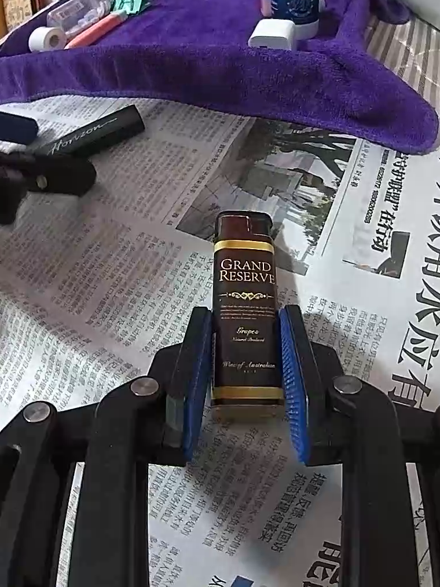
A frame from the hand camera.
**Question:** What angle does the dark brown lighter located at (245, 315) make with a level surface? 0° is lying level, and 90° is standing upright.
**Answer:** 2 deg

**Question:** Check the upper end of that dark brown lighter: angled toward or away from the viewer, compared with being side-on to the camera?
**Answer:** away from the viewer

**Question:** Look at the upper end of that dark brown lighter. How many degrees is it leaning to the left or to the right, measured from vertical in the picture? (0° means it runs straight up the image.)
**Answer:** 1 deg to the left

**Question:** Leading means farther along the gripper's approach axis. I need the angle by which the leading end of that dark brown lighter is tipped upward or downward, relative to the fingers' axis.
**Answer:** 43 deg upward

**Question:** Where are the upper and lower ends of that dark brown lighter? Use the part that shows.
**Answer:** (244, 211) and (246, 419)

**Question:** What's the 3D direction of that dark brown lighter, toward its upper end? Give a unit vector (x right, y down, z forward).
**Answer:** (0.02, -0.93, 0.37)

